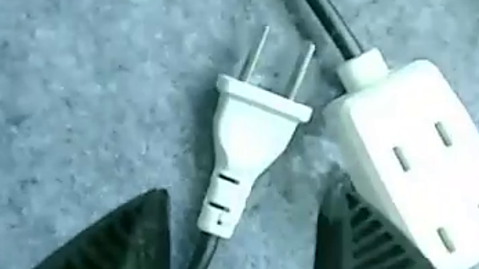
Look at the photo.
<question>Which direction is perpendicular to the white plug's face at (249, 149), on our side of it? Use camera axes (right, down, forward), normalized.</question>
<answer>[0.23, 0.10, -0.97]</answer>
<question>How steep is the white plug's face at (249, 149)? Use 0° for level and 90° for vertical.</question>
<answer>6 deg.</answer>
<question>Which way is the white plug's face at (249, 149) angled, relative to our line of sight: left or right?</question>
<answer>Right.</answer>
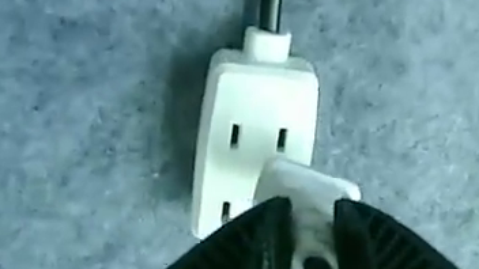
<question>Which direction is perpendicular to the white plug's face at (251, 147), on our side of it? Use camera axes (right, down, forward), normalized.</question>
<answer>[-0.02, 0.40, -0.92]</answer>
